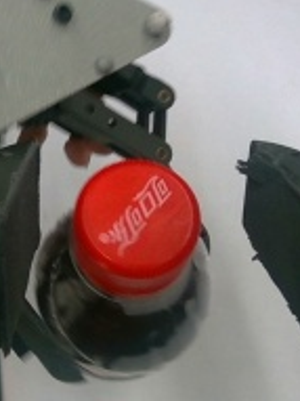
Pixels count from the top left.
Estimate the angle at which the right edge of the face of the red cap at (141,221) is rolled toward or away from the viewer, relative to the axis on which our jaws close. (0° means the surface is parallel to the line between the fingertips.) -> 0 deg
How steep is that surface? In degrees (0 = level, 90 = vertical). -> 7 deg
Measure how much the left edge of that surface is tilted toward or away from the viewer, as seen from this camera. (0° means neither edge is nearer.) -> toward by 6 deg
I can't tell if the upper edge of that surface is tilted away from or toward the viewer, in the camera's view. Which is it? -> away
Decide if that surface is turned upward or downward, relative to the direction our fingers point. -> up
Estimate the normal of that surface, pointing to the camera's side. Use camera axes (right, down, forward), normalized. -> x=0.11, y=-0.26, z=-0.96
